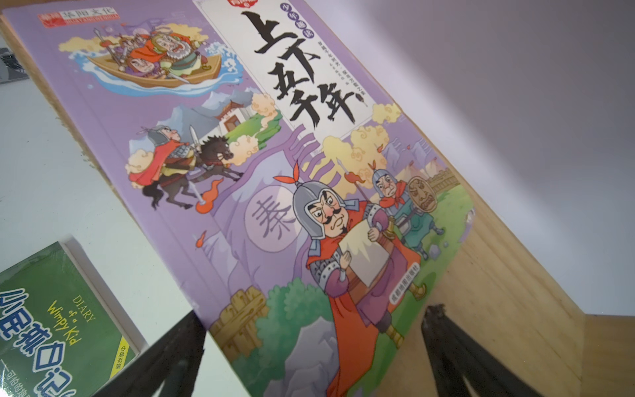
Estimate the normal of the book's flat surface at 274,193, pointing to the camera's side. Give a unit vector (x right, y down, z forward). [0.32, -0.36, -0.88]
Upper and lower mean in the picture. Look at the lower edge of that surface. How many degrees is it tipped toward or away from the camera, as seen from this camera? 22 deg toward the camera.
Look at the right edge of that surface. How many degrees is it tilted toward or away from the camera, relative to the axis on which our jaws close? 18 deg away from the camera.
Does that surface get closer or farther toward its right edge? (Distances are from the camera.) Farther.
